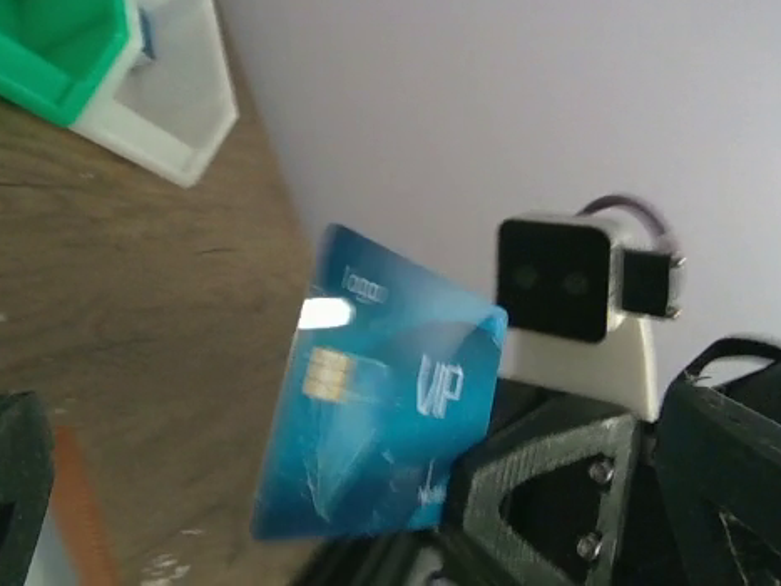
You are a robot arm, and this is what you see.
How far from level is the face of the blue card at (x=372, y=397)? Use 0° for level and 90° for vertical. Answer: 33 degrees
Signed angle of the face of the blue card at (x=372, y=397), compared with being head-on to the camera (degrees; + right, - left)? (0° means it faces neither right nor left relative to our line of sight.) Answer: 55
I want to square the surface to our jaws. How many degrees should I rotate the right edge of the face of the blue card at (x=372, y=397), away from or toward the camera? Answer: Turn it toward the camera by 51 degrees
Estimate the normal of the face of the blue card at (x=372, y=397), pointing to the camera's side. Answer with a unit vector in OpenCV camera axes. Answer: x=0.81, y=0.14, z=-0.57
